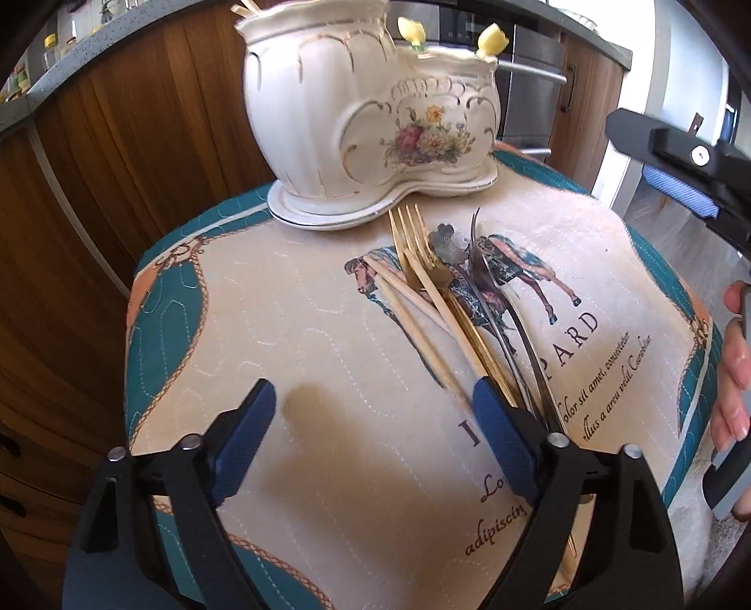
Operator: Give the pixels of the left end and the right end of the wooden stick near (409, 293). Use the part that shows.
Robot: (365, 255) and (452, 332)
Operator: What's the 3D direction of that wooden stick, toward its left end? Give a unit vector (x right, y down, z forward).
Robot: (-0.63, -0.62, 0.47)
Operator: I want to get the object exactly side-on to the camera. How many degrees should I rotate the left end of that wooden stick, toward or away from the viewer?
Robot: turn it 26° toward the viewer
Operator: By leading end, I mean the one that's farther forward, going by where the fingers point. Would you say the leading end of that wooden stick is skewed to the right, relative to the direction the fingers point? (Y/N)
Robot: N
